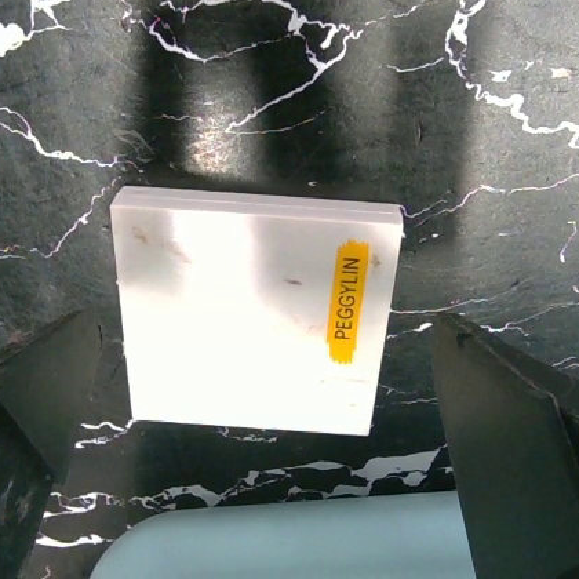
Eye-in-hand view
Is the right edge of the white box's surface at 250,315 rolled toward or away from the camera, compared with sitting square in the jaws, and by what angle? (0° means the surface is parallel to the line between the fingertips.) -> 3 deg toward the camera.
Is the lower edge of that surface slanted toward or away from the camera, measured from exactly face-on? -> Away from the camera.
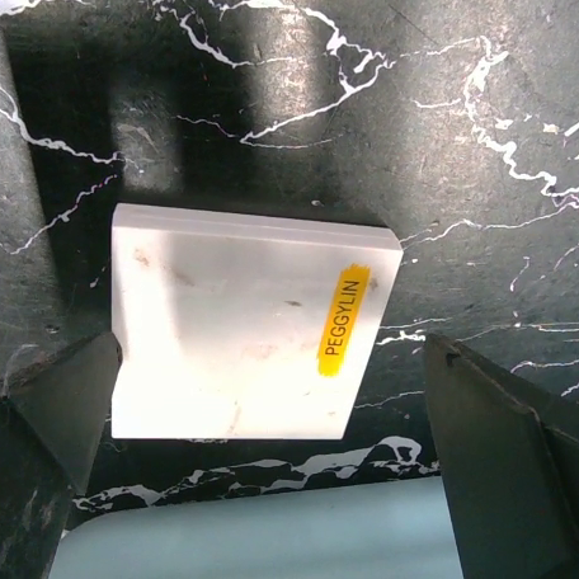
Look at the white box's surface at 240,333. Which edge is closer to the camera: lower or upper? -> The upper edge.
